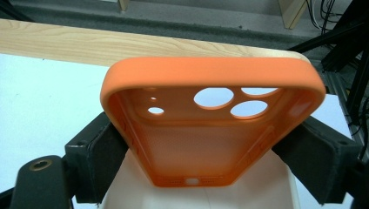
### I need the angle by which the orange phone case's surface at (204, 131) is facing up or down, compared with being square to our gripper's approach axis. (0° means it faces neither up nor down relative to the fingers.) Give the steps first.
Normal (right, down, forward): (0.01, 0.80, -0.60)
Fingers: (-0.01, -0.31, 0.95)
Result: 35° down

